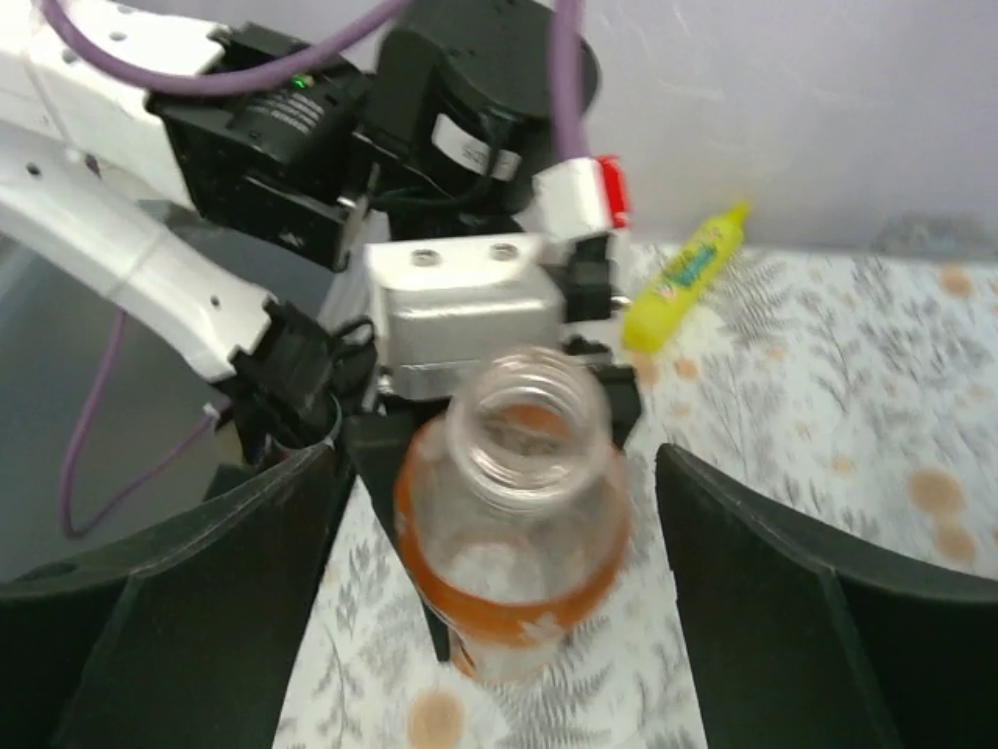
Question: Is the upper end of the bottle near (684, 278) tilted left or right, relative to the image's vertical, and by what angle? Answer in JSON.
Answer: {"direction": "right", "degrees": 40}

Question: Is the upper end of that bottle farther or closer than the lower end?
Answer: farther

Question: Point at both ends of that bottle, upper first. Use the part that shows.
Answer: (746, 204) and (626, 347)

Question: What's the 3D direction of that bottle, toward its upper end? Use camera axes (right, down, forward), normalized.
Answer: x=0.63, y=-0.66, z=0.42

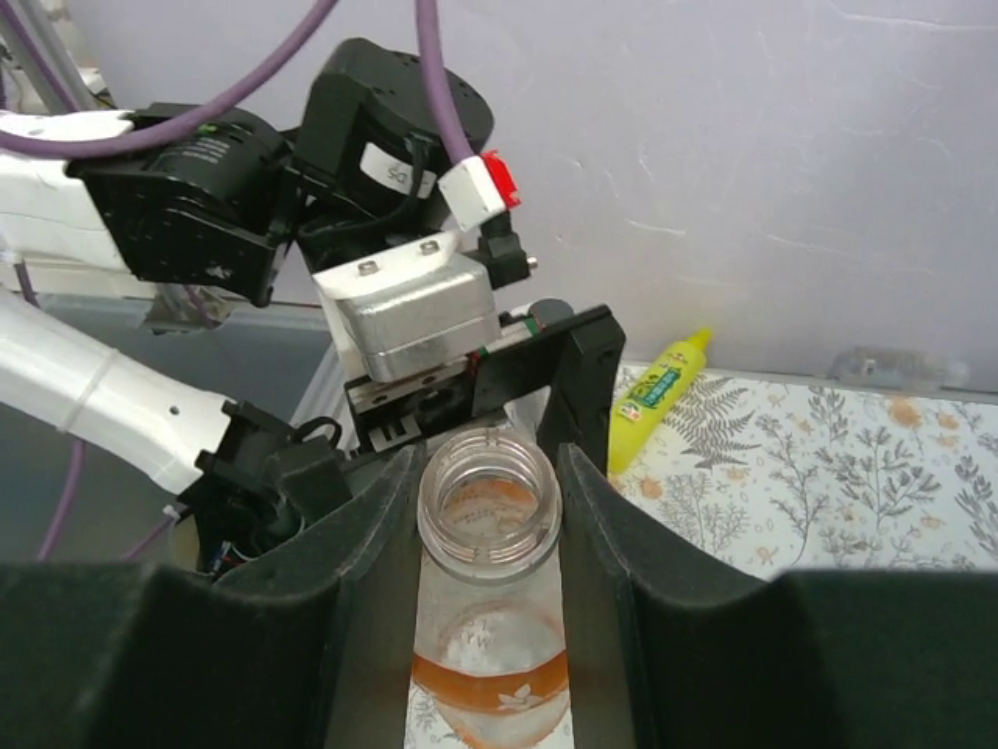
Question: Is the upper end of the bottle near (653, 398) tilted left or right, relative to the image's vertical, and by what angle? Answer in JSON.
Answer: {"direction": "right", "degrees": 36}

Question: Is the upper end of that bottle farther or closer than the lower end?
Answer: farther

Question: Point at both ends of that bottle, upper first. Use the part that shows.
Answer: (705, 327) and (603, 466)

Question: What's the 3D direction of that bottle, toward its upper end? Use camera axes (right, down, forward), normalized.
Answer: x=0.59, y=-0.59, z=0.56

